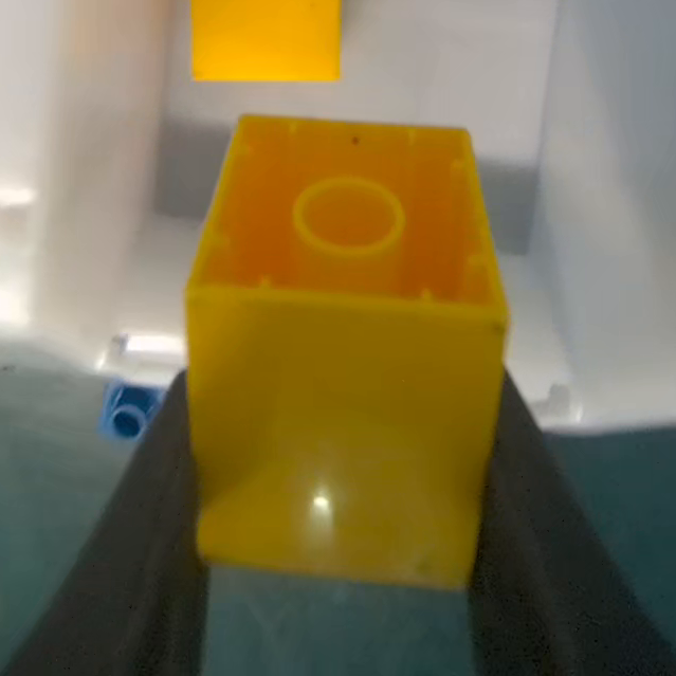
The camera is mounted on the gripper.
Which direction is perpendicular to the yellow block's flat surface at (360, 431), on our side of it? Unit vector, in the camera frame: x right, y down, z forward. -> [-0.03, 0.61, -0.79]
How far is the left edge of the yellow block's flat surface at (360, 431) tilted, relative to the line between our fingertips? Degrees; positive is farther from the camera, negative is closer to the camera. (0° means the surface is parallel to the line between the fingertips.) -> 4
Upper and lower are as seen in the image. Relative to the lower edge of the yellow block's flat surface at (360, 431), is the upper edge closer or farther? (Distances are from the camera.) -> Closer.
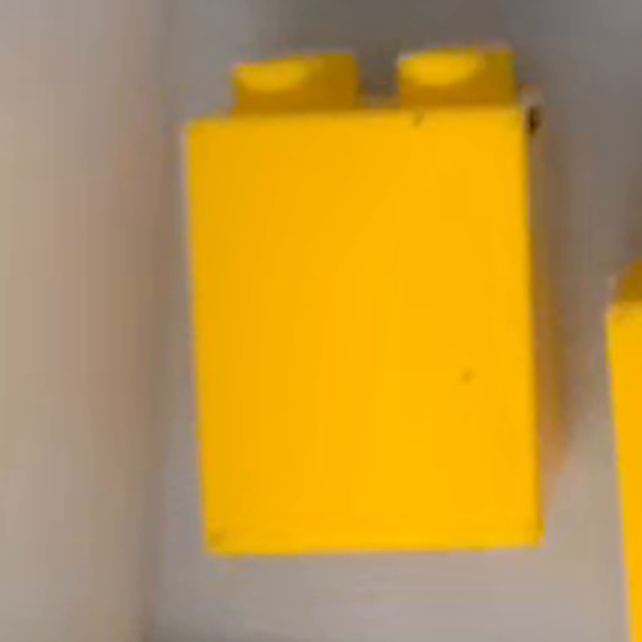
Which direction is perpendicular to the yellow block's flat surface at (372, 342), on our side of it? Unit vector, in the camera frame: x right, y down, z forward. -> [-0.16, 0.12, -0.98]
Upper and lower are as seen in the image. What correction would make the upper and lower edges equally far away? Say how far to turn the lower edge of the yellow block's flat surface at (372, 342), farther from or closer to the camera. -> Turn it 8 deg closer to the camera.
